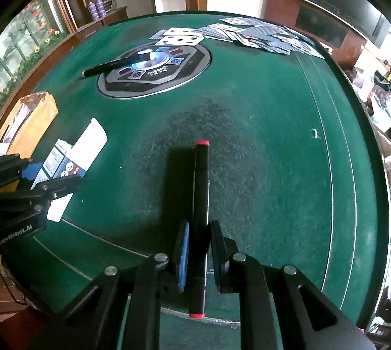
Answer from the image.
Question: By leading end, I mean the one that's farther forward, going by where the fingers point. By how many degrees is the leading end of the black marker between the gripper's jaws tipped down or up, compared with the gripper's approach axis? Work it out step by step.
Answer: Ends: upper <203, 140>; lower <195, 318>
Axis, lower to upper (right, down, forward): [0.05, -0.92, 0.39]
Fingers: [0.02, -0.22, 0.98]
Result: up by 55°

